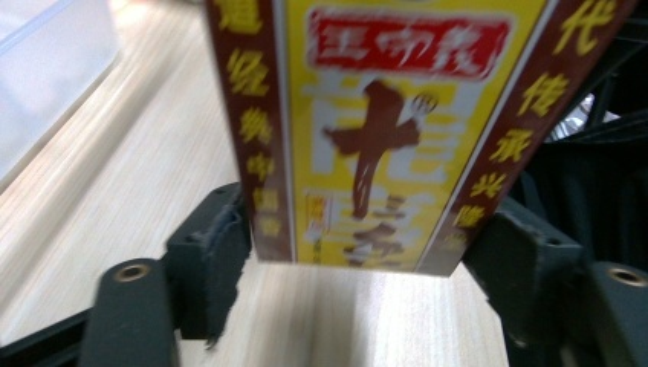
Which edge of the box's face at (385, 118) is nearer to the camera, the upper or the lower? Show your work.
Normal (right, down, forward): (-0.06, 0.70, -0.71)
Result: The upper edge
